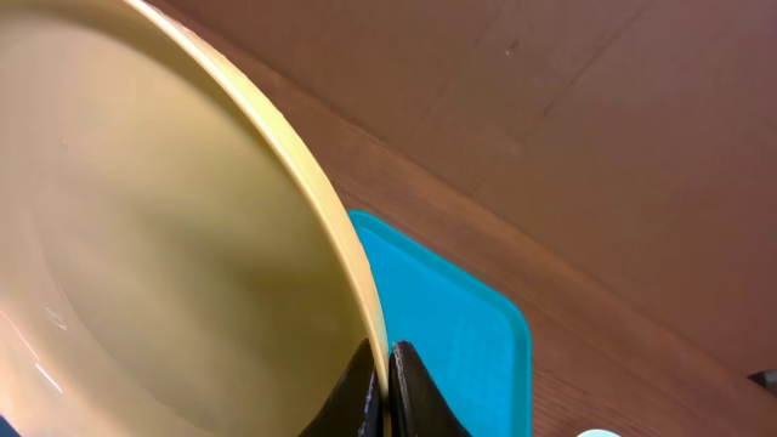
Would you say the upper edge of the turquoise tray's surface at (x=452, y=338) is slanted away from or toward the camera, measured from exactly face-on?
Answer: away from the camera
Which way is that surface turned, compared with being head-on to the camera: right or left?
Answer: right
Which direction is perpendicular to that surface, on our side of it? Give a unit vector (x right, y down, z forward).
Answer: (0.46, -0.61, -0.65)
